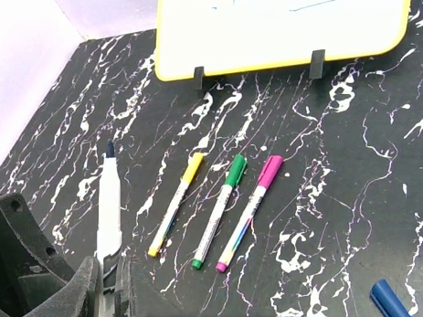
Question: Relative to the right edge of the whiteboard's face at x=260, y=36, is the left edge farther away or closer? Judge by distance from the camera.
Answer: farther away

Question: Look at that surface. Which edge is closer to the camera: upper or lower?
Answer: lower

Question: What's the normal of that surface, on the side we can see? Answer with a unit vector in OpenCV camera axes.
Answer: (-0.42, -0.12, -0.90)

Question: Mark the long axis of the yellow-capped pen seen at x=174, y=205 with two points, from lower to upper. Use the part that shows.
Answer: x=150, y=256 and x=199, y=152

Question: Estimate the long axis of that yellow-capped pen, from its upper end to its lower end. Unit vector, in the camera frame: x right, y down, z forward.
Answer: (-0.35, 0.80, -0.49)

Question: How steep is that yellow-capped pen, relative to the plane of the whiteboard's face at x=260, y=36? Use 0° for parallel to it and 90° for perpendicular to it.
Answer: 29°

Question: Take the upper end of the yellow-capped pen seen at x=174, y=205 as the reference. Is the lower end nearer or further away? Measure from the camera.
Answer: nearer

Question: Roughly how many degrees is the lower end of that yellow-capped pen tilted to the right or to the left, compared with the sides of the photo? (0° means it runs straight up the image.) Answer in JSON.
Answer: {"direction": "left", "degrees": 25}

